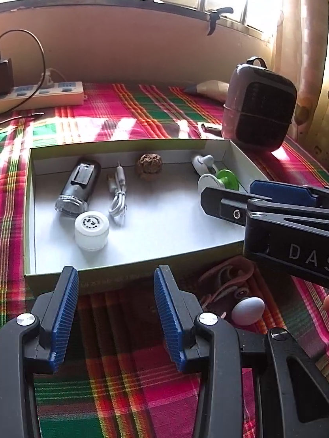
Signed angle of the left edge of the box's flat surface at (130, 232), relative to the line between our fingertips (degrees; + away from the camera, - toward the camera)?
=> -4
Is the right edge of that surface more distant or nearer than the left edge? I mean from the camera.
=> More distant
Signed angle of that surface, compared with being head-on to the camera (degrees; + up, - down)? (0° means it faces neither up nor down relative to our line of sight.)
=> 38
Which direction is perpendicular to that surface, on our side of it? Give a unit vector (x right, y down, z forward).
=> [0.23, -0.65, -0.72]
